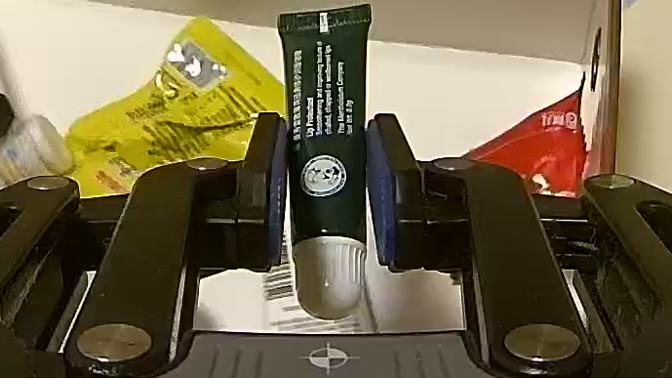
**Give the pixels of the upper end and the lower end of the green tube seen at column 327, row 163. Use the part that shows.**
column 321, row 6 and column 333, row 318

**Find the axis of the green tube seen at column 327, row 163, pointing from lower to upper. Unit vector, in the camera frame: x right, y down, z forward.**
[-0.04, -1.00, 0.00]

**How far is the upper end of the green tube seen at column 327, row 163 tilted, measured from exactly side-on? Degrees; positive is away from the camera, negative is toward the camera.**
2

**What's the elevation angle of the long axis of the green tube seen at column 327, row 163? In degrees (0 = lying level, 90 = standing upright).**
26°

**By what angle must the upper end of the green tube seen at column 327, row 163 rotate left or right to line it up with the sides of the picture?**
turn it 2° right

